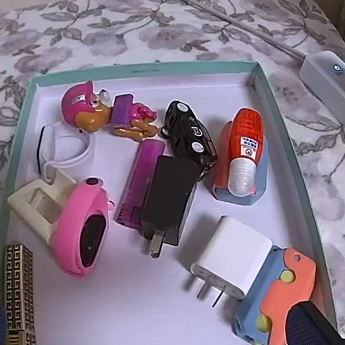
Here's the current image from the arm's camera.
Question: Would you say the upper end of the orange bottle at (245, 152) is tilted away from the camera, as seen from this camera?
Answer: yes

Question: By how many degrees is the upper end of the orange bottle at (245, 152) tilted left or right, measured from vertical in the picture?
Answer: right by 7 degrees

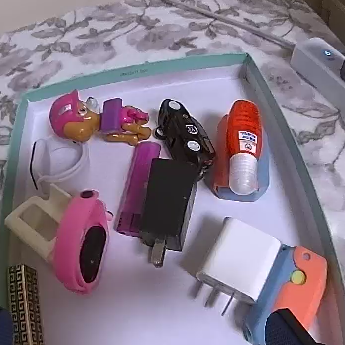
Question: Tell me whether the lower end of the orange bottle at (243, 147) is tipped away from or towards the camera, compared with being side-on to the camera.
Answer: towards the camera

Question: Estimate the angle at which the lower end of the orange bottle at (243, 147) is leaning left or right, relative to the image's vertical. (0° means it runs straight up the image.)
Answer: left by 2 degrees

